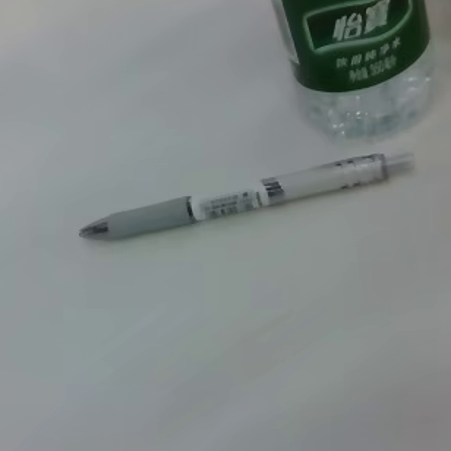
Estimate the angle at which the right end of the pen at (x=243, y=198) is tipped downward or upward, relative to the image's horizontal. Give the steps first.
Ends: right (x=414, y=159); left (x=80, y=236)
Result: 13 degrees up
